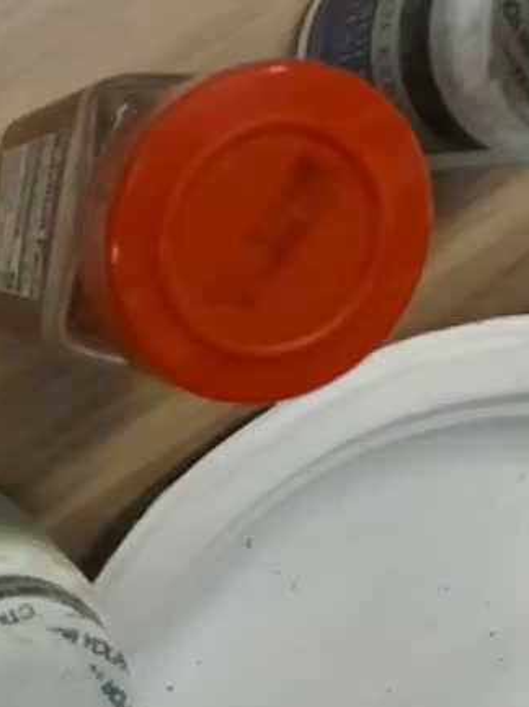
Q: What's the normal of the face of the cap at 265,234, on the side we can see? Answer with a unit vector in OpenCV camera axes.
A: x=0.34, y=0.11, z=-0.93
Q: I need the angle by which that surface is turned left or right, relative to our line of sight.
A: right by 20°
